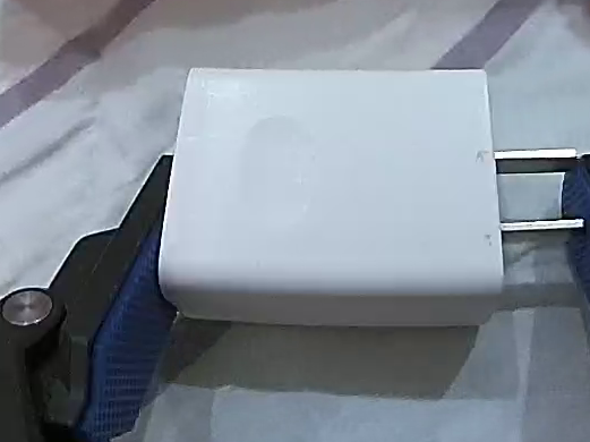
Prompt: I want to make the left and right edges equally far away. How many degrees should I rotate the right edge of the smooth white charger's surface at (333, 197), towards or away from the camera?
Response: turn it away from the camera by 2 deg

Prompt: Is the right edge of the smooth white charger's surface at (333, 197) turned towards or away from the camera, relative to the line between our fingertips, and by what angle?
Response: 0 deg

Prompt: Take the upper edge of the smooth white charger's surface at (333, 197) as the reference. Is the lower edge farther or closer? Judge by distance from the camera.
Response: closer

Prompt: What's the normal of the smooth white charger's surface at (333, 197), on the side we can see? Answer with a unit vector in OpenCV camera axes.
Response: x=-0.08, y=-0.35, z=-0.93

